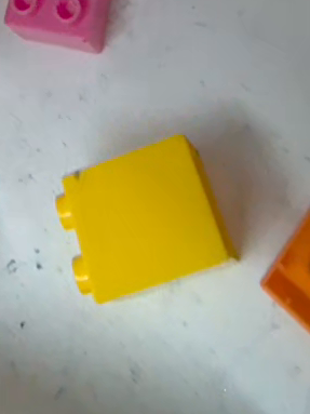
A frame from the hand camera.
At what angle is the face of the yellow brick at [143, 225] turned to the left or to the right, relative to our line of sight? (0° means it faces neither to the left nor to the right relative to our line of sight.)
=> left by 11°
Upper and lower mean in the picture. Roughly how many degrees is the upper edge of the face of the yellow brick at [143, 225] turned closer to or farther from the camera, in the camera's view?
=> farther by 3°
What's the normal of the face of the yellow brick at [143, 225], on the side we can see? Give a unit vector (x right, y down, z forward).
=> (-0.17, -0.08, -0.98)
